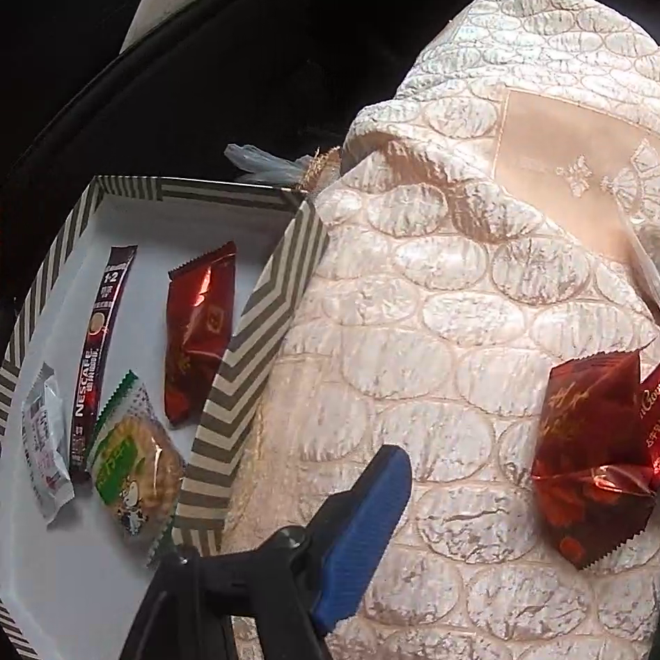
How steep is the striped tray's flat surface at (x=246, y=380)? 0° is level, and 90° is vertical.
89 degrees.
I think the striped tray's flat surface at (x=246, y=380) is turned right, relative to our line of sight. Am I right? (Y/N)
Y
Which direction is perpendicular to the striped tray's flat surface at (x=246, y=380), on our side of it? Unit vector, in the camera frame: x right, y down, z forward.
(0.86, 0.23, -0.45)
